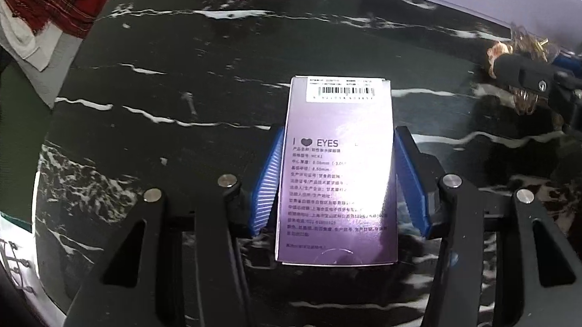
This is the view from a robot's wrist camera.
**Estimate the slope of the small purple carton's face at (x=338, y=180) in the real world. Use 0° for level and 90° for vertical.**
0°

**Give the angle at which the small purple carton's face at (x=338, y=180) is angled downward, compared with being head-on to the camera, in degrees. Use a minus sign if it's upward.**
-9

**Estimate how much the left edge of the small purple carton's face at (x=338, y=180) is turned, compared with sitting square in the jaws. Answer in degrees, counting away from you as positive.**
-2

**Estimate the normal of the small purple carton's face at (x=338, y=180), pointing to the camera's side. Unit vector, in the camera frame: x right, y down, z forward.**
[-0.10, -0.22, -0.97]

